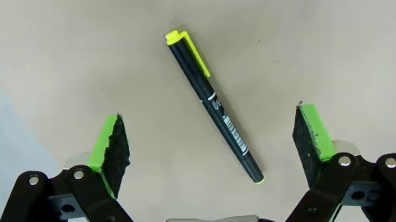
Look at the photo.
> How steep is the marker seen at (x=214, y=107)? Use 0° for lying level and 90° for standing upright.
0 degrees
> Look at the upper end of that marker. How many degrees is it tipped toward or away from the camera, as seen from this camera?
29 degrees toward the camera
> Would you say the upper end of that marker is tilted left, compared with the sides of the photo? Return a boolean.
True
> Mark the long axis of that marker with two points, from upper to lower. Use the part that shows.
(x=171, y=31) and (x=259, y=183)
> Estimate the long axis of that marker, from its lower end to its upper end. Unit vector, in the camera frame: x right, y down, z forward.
[-0.47, -0.77, -0.43]
